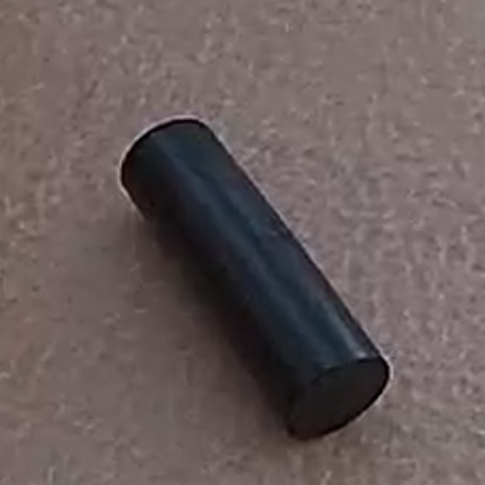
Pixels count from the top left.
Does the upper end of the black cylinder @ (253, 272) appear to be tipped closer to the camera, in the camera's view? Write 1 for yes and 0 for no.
0
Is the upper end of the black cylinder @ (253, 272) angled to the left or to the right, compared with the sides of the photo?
to the left
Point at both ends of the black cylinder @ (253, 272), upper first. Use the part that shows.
(149, 130) and (355, 417)
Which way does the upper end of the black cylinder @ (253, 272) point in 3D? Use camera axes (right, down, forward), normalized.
x=-0.48, y=-0.67, z=0.57
